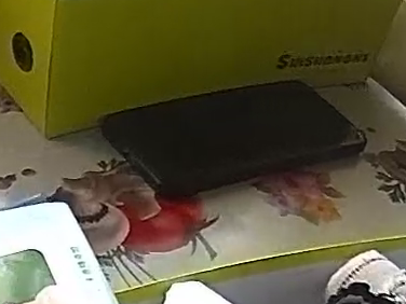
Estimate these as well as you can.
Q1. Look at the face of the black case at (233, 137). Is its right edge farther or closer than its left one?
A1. Farther.

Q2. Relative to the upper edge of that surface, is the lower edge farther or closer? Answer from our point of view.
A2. Closer.

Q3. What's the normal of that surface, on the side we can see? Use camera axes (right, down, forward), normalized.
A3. [0.22, -0.76, -0.62]

